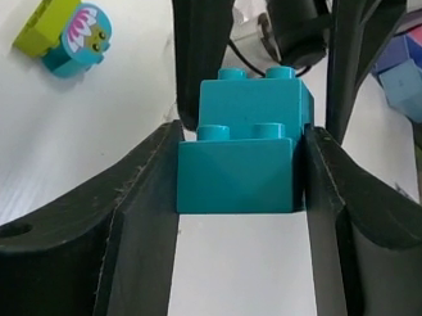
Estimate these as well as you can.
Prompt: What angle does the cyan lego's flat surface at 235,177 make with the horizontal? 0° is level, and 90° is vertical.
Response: 64°.

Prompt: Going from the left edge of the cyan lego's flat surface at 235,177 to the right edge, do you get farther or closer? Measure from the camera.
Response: Closer.

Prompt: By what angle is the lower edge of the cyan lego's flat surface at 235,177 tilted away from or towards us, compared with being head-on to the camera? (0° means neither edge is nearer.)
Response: Towards by 1°.

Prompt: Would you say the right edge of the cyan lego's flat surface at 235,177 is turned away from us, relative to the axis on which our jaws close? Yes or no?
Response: No.

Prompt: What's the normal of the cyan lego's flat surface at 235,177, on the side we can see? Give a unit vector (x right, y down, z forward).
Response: (-0.26, -0.05, -0.96)

